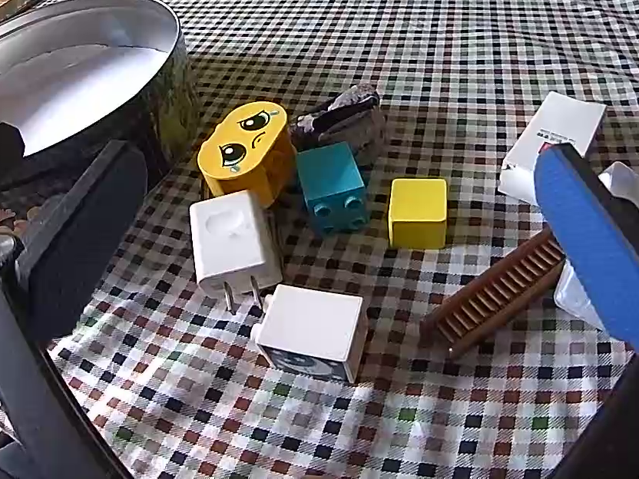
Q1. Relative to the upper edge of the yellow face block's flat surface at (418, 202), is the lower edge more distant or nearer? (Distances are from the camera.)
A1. Nearer

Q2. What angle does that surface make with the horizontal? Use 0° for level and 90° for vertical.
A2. 2°

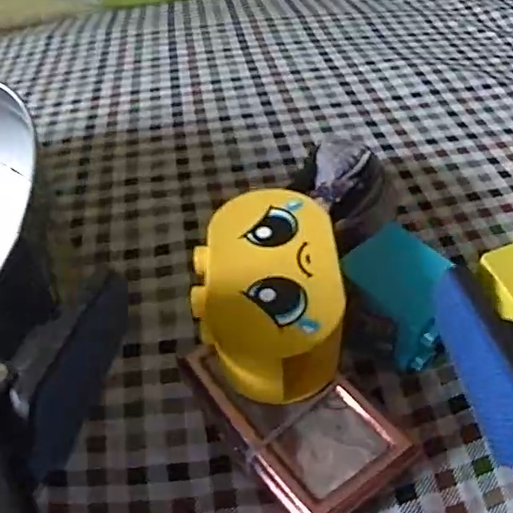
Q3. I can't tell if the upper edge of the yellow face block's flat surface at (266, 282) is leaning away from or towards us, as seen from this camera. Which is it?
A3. Away

